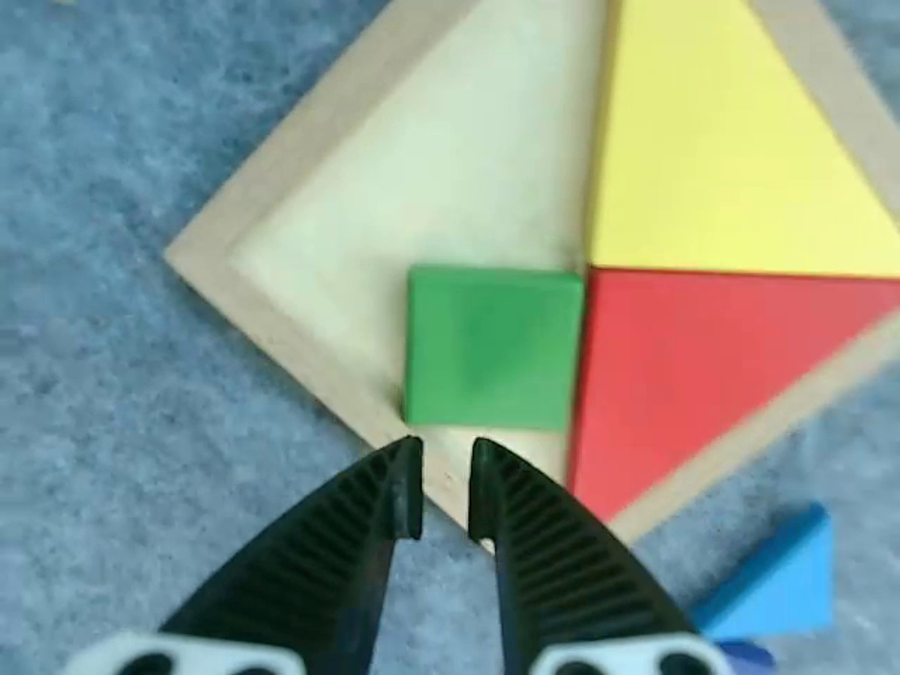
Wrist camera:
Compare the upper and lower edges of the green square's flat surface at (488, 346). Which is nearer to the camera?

the upper edge

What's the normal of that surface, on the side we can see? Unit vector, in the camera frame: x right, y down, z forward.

(-0.04, 0.34, -0.94)

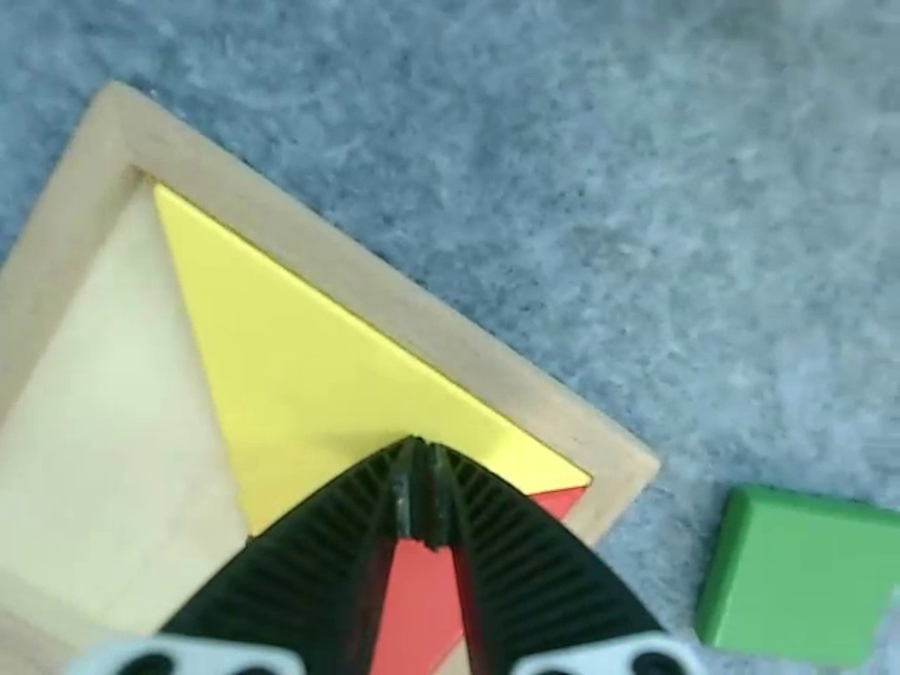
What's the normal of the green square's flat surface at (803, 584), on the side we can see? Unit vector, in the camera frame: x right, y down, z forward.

(-0.05, 0.24, -0.97)

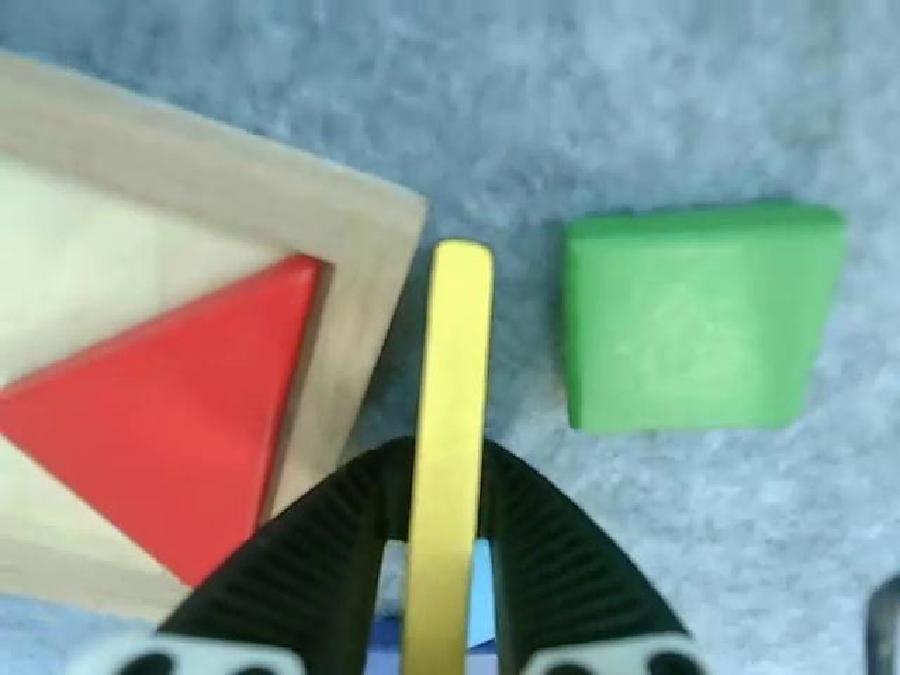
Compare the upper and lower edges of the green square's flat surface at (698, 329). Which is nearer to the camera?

the upper edge

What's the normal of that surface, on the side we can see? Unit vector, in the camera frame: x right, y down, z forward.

(-0.11, 0.57, -0.82)

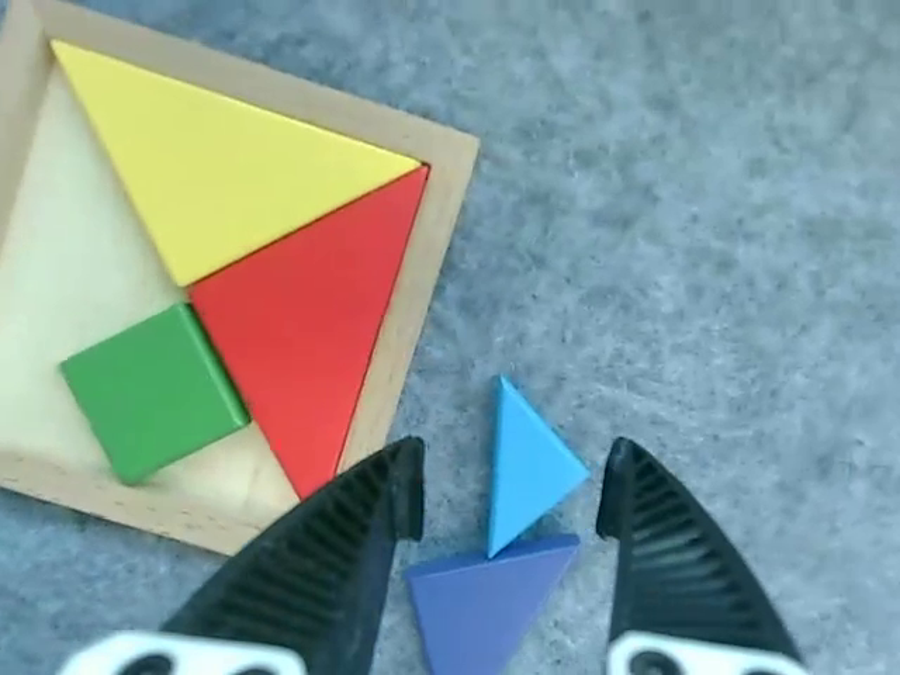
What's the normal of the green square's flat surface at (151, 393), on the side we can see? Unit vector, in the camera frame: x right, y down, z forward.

(-0.01, 0.05, -1.00)

